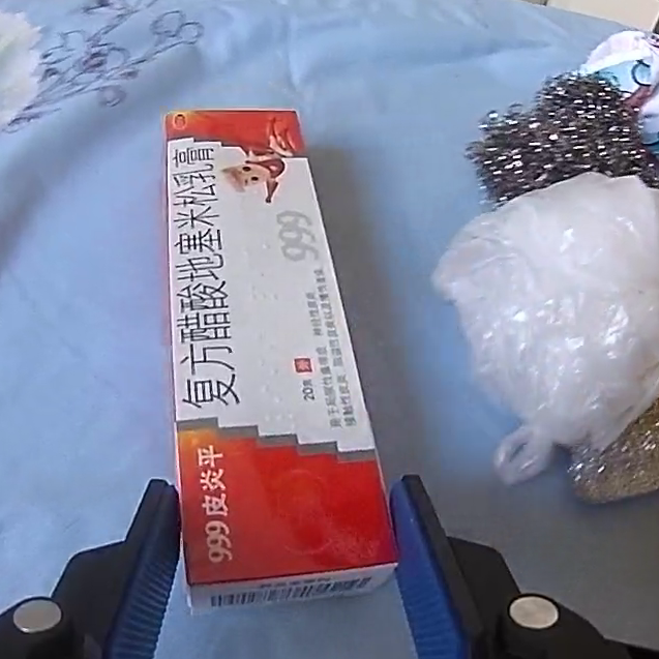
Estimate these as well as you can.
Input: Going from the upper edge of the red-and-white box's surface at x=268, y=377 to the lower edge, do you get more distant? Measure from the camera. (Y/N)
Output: N
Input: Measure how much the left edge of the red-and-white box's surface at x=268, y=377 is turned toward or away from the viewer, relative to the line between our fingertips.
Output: 5° toward
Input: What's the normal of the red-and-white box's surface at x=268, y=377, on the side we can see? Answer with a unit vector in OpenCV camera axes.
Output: x=0.16, y=-0.58, z=-0.80
